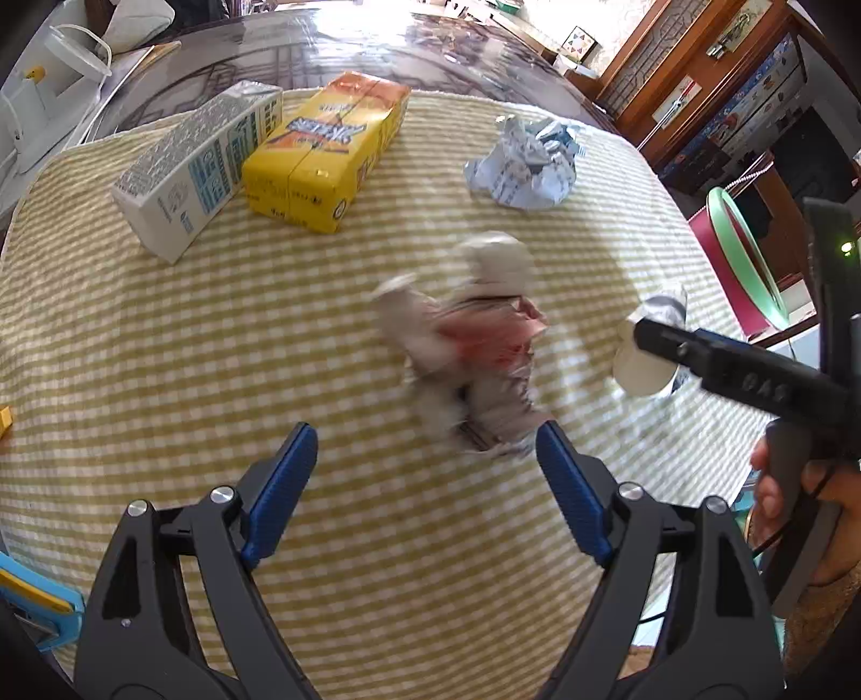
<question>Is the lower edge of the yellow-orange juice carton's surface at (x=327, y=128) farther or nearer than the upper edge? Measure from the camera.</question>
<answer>Nearer</answer>
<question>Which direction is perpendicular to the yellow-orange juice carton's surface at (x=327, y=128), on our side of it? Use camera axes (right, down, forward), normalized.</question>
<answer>x=0.28, y=-0.32, z=-0.90</answer>
